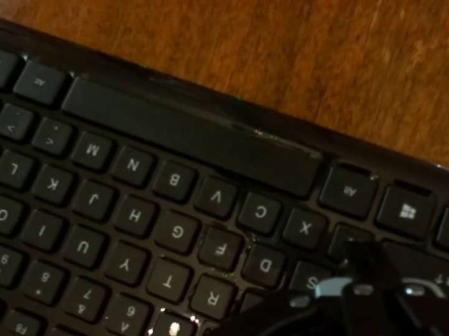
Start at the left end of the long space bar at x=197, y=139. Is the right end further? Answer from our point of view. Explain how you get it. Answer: Ends: right x=313, y=182; left x=66, y=92
Axis, left to right (right, down, forward): [0.91, 0.33, -0.26]
Result: No.
